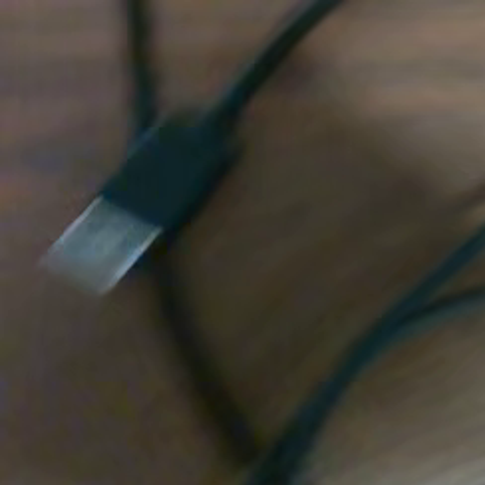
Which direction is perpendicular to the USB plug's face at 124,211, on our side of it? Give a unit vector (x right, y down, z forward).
(-0.25, -0.18, -0.95)
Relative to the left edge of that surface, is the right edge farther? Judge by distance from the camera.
No.
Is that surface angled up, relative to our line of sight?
Yes.
